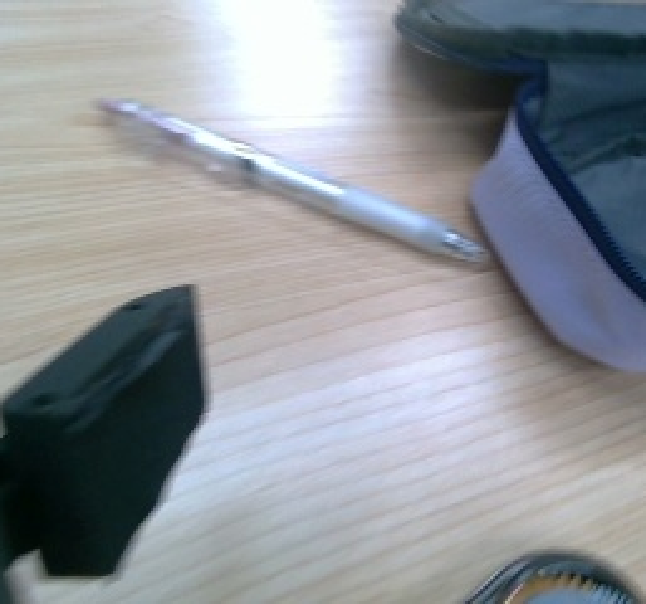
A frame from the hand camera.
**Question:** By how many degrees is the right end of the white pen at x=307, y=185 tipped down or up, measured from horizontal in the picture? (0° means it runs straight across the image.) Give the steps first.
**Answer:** Ends: right x=487, y=257; left x=99, y=102
Result: Down by 22 deg

